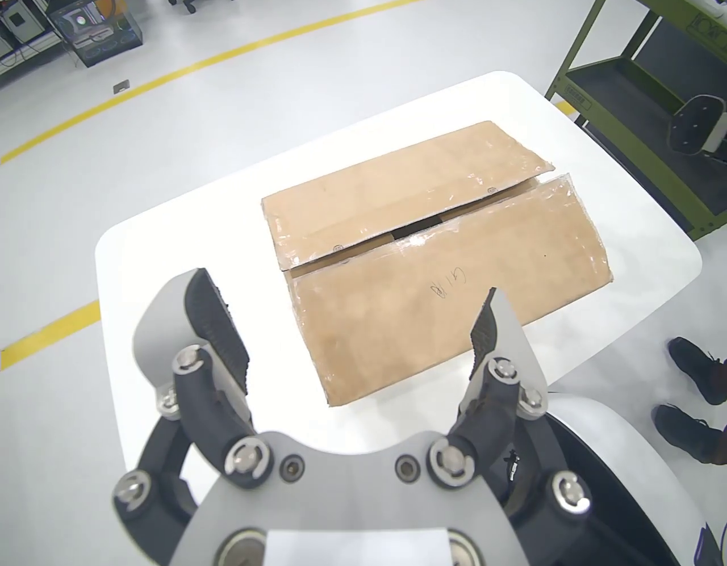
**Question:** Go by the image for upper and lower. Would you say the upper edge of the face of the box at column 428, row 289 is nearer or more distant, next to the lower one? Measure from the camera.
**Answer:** More distant.

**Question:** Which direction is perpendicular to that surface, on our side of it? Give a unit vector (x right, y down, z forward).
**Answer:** x=0.04, y=-0.20, z=-0.98

